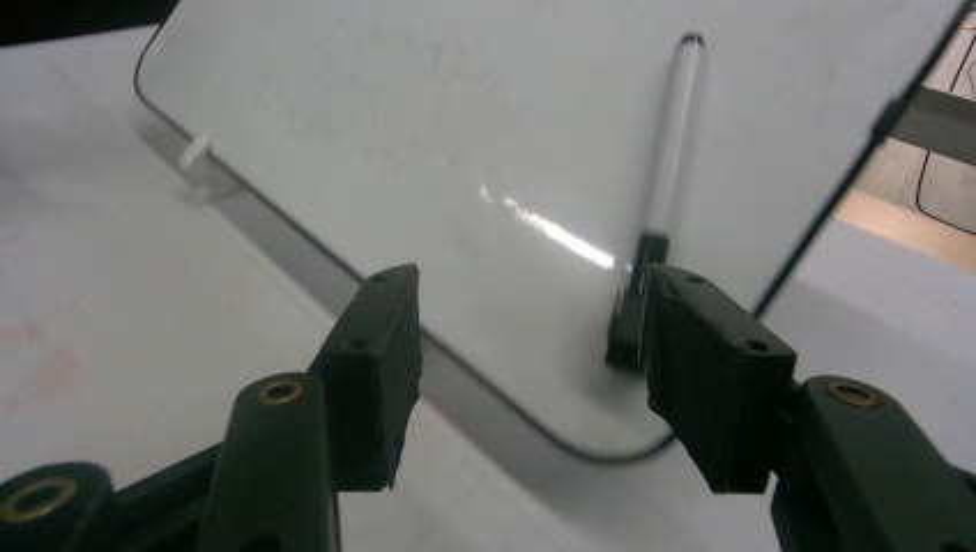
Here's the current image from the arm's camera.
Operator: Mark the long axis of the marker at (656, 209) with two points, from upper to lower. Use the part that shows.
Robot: (700, 33) and (617, 366)
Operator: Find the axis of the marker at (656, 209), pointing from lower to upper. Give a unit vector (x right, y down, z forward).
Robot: [0.29, -0.94, 0.17]
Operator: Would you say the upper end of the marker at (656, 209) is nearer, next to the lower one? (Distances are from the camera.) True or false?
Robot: false
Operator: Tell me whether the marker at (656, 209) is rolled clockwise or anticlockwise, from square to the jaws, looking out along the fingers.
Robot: clockwise
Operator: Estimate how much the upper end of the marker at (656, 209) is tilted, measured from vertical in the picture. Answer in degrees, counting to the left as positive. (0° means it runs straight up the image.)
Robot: -14
